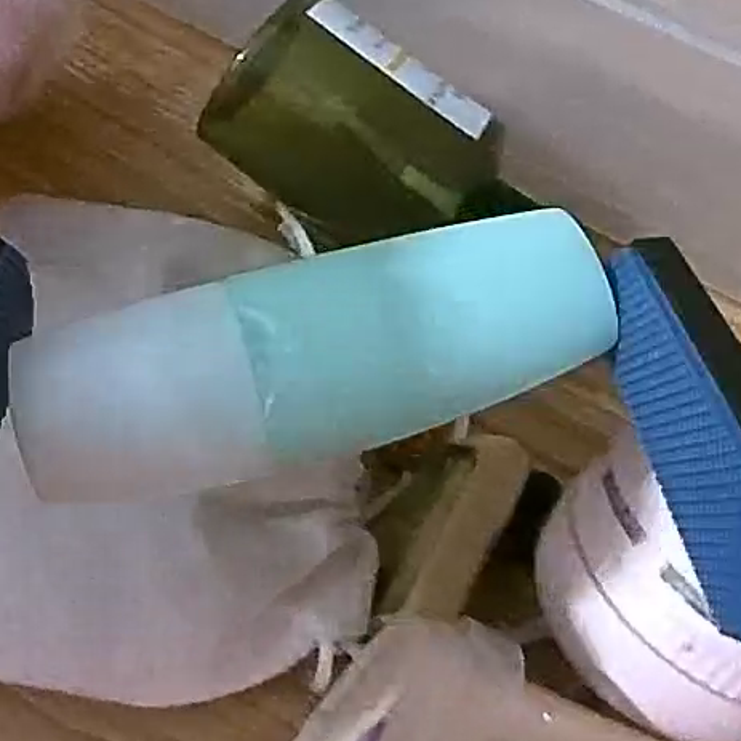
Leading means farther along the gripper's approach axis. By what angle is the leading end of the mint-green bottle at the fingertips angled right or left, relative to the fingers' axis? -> 74 degrees right
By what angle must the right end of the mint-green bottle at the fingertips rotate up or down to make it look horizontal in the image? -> turn it 15 degrees down
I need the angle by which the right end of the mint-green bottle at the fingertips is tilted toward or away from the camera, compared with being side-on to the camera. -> 9 degrees away from the camera
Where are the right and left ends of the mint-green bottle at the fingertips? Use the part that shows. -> (604, 270) and (14, 434)
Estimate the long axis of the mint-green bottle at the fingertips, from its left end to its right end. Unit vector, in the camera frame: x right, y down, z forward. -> [0.94, -0.28, 0.19]
